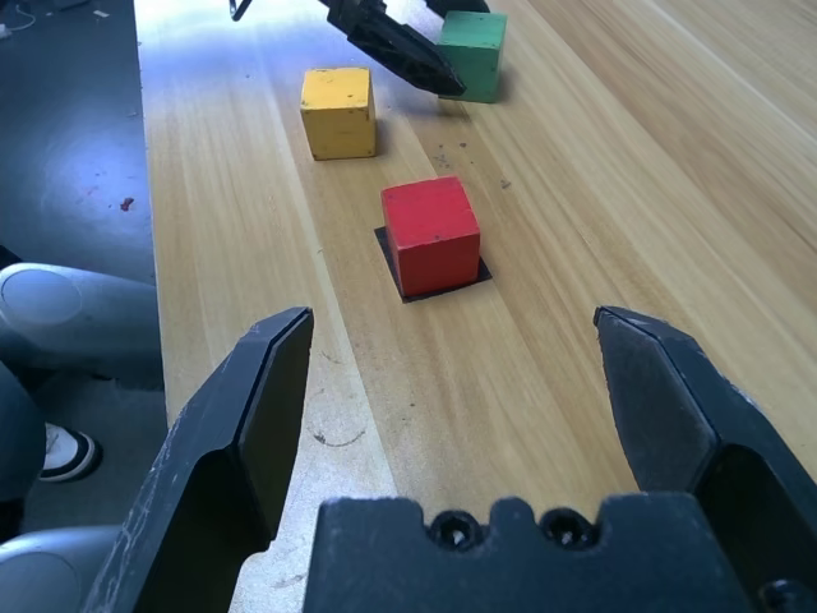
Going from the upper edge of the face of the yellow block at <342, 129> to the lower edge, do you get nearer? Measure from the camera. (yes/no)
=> No
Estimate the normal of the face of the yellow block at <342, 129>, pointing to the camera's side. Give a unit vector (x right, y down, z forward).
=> x=0.05, y=0.81, z=-0.58
